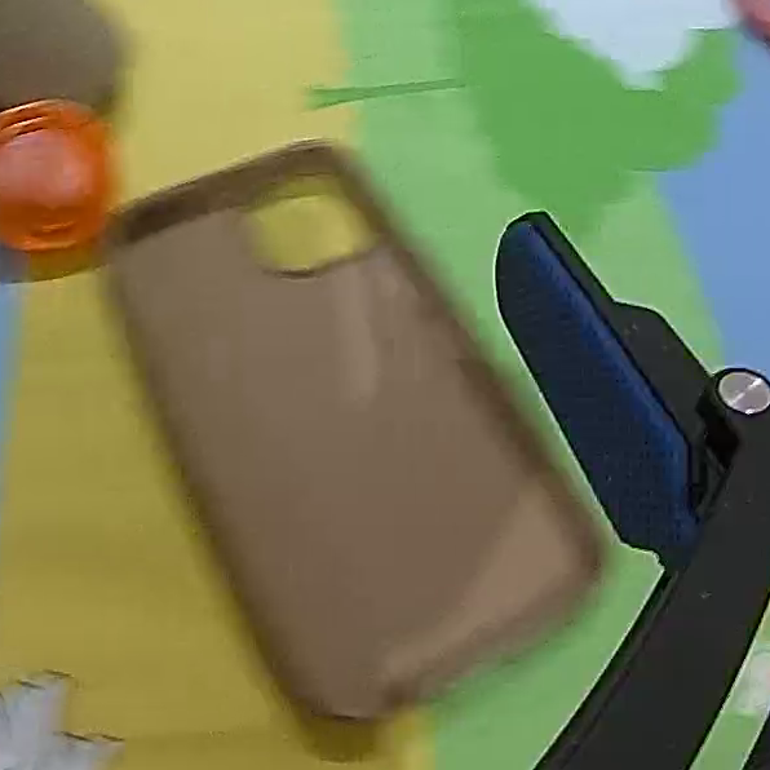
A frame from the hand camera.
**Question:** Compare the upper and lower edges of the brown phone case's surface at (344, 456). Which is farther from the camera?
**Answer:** the upper edge

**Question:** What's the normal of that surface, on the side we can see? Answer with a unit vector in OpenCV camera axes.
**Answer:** x=0.15, y=-0.41, z=-0.90

